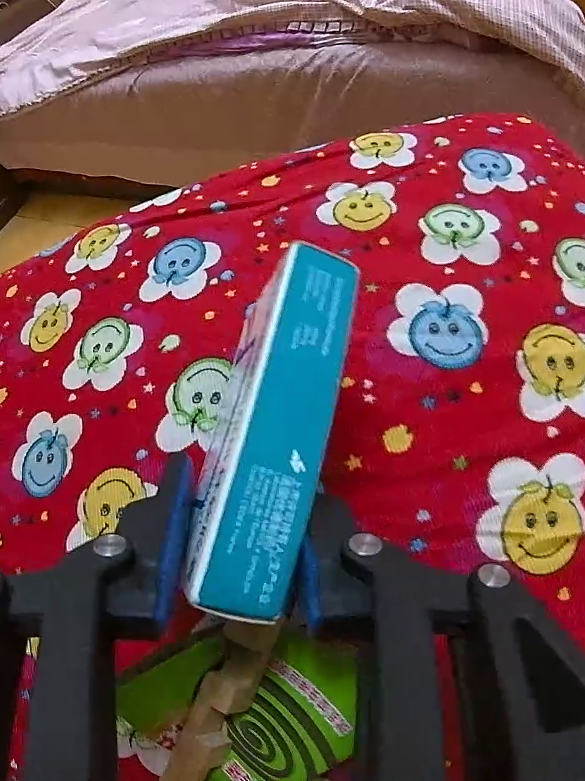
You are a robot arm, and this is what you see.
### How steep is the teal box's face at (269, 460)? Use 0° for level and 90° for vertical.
33 degrees

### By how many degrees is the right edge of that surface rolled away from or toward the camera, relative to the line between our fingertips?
11 degrees away

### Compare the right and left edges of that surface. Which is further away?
right

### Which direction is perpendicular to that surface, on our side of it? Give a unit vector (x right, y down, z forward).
x=0.32, y=-0.25, z=-0.92

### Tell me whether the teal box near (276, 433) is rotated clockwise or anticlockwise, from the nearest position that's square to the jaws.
clockwise

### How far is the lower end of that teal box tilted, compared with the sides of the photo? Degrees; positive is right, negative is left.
-14

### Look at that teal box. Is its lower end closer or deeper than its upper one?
closer

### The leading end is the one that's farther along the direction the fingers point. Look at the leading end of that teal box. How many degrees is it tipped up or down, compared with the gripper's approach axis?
53 degrees up

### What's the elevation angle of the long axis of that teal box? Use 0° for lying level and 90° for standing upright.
6 degrees

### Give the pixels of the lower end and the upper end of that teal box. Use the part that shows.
(226, 617) and (318, 246)

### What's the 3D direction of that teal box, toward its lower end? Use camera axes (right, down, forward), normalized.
x=-0.21, y=0.92, z=-0.32

